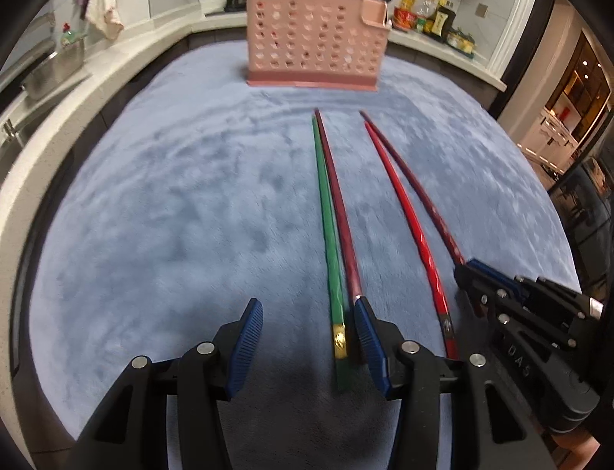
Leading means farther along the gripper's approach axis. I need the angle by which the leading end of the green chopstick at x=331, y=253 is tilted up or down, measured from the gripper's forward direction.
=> 47 degrees up.
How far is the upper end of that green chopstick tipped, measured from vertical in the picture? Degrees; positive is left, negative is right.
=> 6
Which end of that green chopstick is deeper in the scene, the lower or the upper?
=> The upper end.
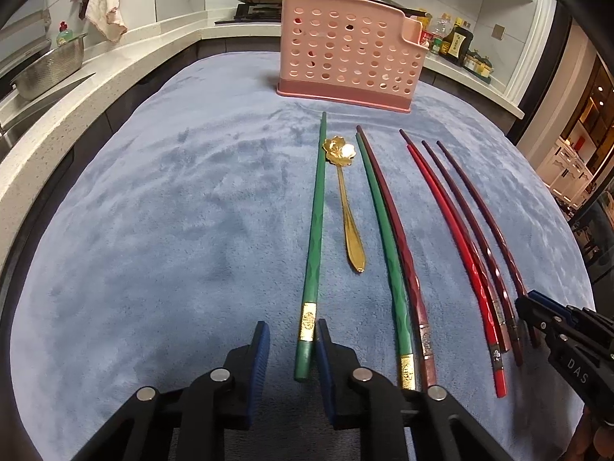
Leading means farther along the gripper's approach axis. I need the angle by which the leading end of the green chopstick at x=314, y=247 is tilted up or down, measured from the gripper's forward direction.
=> 46 degrees up.
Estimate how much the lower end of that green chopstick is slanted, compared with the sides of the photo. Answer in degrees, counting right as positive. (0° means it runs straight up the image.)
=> -5
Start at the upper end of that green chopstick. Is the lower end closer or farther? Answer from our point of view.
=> Closer.
